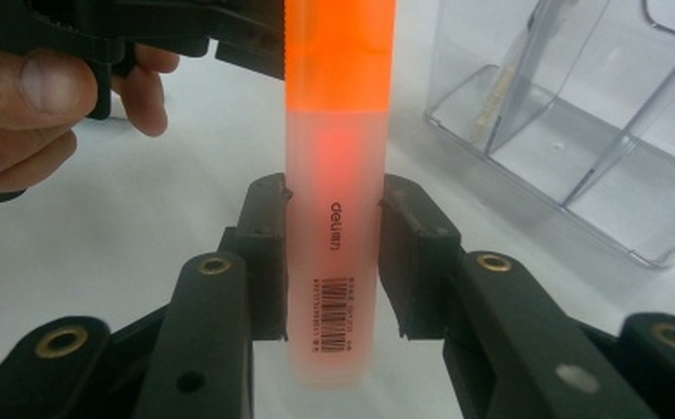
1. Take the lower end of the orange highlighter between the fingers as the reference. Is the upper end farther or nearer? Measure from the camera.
nearer
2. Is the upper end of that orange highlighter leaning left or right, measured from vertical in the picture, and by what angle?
2 deg right
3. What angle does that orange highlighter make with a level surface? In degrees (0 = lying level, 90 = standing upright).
44 deg
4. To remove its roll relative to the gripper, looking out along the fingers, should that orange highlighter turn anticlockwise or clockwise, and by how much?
turn it 1 deg anticlockwise
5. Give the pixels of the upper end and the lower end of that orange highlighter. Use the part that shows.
(x=341, y=0) and (x=326, y=387)
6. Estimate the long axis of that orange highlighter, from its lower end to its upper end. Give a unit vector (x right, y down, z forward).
[0.04, -0.97, -0.22]
